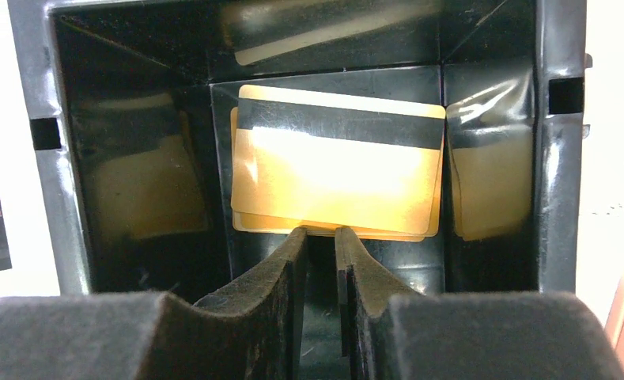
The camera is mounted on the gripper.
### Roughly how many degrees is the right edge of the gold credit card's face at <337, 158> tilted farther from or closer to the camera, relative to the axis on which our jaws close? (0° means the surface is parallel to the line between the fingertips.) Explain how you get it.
Normal (right, down, forward): [-0.14, 0.15, -0.98]
Line between the fingertips: [1.00, -0.01, -0.06]
Result: 5° closer.

